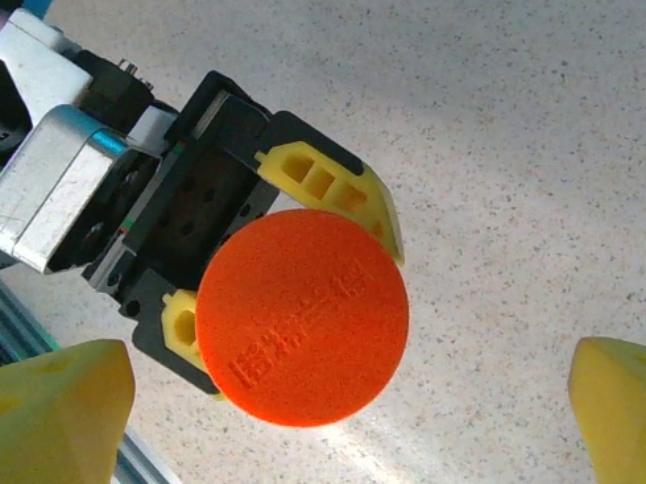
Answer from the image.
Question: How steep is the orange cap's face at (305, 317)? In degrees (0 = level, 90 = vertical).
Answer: 26°.

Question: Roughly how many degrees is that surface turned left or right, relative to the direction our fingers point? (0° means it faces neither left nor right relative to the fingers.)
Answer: 2° right.

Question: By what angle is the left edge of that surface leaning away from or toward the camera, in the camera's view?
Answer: 3° away.

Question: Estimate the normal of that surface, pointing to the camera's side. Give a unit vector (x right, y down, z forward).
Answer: x=-0.02, y=0.00, z=-1.00

